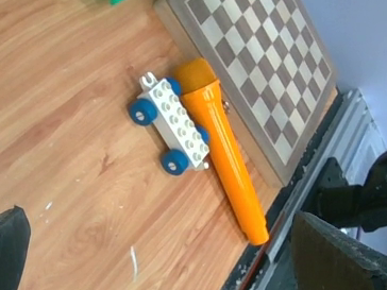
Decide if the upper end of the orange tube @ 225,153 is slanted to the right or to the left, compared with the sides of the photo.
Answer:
left
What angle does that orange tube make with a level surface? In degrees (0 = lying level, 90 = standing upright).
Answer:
5°
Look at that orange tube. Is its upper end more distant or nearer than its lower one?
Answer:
nearer
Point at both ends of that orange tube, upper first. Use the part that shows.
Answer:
189,62 and 261,244
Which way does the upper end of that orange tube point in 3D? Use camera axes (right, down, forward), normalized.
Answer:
[-0.37, -0.88, -0.29]
